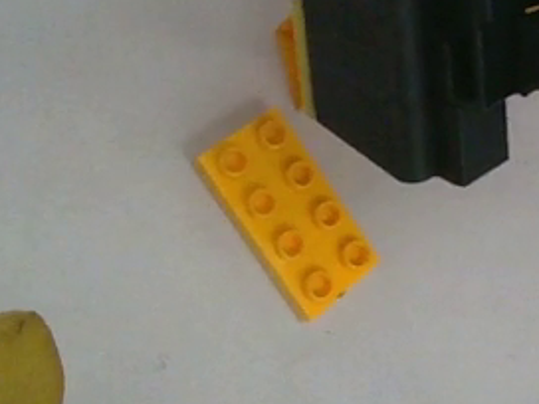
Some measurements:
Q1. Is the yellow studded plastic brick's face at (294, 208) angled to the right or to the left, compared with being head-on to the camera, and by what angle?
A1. to the right by 20°

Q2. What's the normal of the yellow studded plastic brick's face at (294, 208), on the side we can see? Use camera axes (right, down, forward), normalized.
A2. [0.30, -0.12, -0.94]

